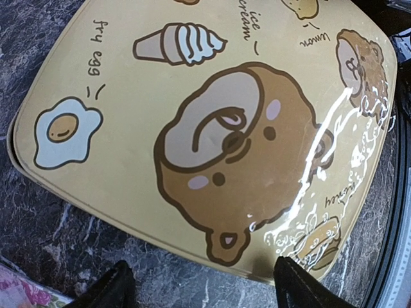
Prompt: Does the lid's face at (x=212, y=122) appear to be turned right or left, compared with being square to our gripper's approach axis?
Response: right

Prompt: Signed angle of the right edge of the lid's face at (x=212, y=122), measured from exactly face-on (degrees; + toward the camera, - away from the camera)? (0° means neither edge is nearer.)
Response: -13

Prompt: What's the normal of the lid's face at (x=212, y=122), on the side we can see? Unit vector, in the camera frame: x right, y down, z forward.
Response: x=0.19, y=-0.05, z=-0.98

